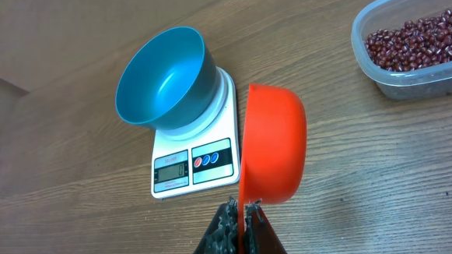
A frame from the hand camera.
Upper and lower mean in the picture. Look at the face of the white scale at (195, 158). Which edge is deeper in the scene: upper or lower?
Upper
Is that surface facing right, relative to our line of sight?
No
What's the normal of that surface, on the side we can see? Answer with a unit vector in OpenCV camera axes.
x=-0.49, y=-0.33, z=-0.81
